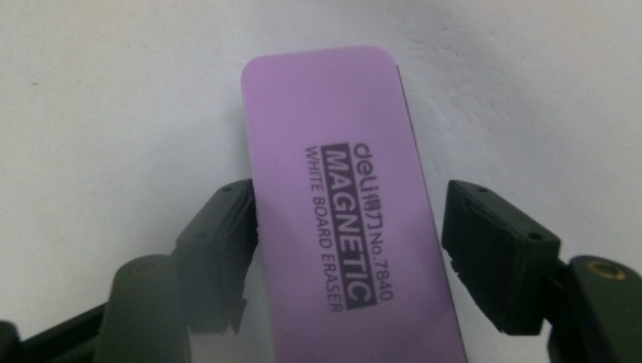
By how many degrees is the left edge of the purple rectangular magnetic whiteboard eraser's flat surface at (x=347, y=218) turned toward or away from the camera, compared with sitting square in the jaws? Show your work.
Normal (right, down, forward): (0.05, -0.18, -0.98)
Line between the fingertips: (1.00, 0.01, 0.01)
Result: 2 deg toward the camera
